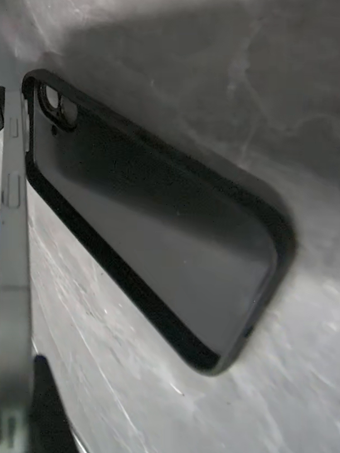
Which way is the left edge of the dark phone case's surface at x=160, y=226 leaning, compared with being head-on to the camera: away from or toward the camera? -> Away
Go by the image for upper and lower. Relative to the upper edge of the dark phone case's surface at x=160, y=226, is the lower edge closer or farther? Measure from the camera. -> Farther
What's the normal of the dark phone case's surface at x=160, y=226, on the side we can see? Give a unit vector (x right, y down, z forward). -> [-0.67, 0.31, -0.68]
